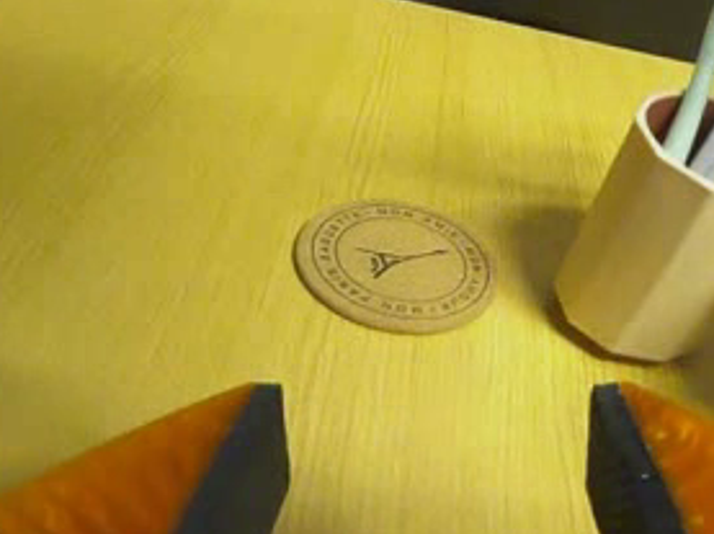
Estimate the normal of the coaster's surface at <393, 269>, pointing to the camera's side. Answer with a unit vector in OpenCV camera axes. x=0.15, y=-0.68, z=-0.72
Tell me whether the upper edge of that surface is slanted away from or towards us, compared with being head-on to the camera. Away from us.
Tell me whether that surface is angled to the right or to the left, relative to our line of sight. To the right.
